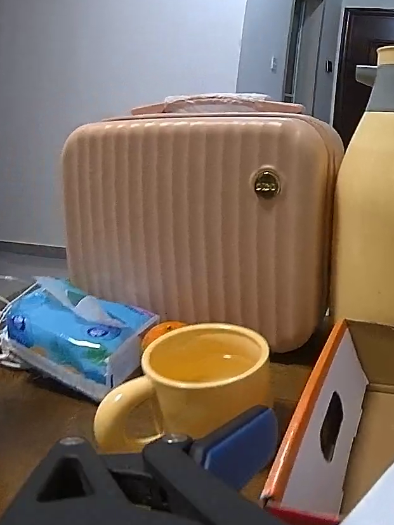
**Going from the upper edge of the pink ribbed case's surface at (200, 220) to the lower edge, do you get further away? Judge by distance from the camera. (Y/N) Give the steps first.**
Normal (right, down, forward): (-0.43, 0.28, -0.86)
Result: Y

